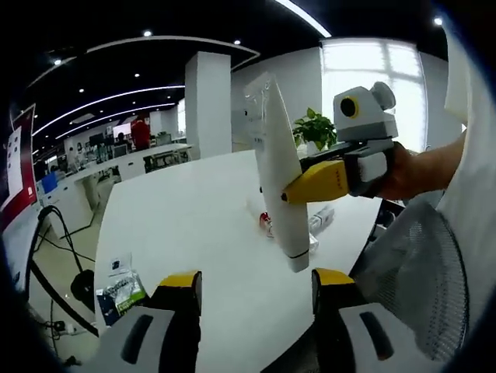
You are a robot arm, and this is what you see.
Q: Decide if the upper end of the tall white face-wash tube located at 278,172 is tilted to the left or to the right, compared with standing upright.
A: Left.
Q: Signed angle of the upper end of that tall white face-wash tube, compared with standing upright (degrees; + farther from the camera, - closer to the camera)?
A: -1
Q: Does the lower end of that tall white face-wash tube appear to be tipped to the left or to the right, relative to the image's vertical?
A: Right.
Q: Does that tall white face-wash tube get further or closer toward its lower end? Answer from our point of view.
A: Further.
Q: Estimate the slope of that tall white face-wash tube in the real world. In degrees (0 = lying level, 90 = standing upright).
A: 77 degrees.
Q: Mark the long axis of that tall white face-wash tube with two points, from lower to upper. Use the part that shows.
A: 294,272 and 255,75
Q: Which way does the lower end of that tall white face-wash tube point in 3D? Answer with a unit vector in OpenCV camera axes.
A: (0.25, 0.91, 0.32)
